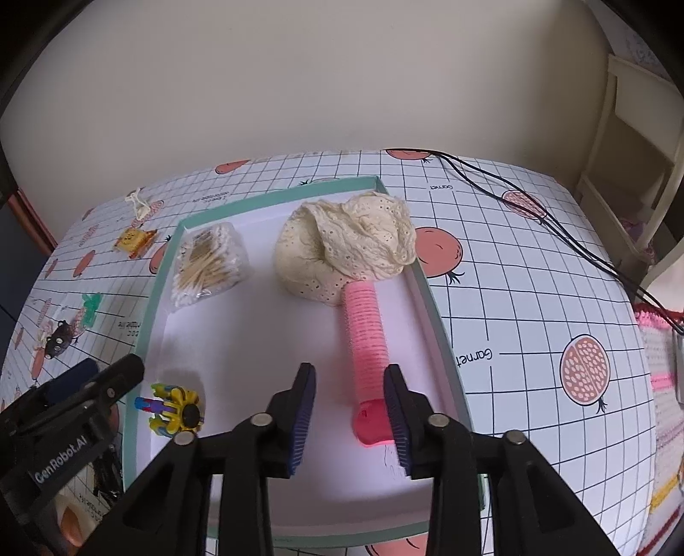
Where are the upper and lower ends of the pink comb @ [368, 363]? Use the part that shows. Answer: [360, 281] and [375, 445]
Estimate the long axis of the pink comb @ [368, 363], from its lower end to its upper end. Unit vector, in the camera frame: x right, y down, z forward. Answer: x=-0.04, y=-0.77, z=0.64
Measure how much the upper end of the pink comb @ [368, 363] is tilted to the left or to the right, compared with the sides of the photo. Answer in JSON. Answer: {"direction": "left", "degrees": 5}
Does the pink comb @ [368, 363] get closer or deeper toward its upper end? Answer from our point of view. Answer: Deeper.
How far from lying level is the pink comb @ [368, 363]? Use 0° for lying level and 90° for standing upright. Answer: 1 degree.
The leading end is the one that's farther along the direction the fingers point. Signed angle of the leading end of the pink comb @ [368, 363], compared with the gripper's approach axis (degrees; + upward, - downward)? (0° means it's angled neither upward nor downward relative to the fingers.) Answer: 40
